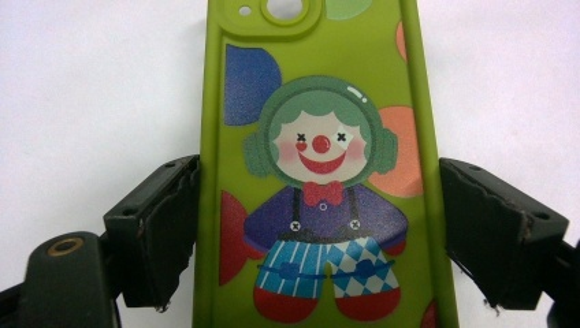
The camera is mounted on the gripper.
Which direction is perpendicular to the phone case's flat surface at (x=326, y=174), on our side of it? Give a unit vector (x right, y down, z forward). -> (0.01, -0.21, -0.98)
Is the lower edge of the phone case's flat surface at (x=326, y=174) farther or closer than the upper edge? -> Closer.
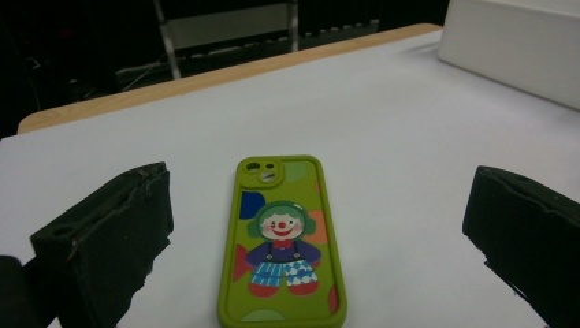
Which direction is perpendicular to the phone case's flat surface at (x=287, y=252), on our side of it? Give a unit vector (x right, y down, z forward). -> (-0.01, -0.76, -0.65)
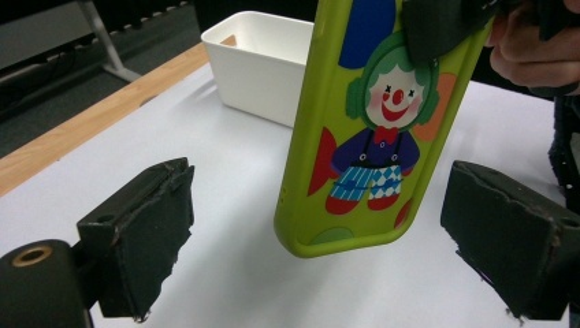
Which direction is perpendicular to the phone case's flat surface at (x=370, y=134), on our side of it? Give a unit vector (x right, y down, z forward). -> (0.43, 0.40, -0.81)
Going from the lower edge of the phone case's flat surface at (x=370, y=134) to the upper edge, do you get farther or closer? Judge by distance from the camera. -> Closer.
